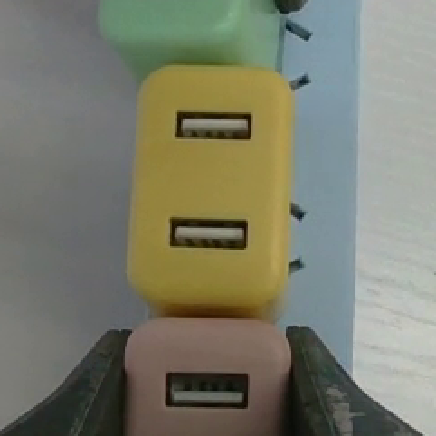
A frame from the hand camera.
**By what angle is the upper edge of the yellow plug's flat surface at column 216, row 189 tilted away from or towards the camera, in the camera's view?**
15° away

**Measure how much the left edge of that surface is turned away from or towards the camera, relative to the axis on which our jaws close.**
2° away

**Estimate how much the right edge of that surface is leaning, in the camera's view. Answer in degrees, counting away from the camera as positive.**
-3

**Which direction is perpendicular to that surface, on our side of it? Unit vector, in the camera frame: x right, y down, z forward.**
[-0.04, -0.22, -0.97]

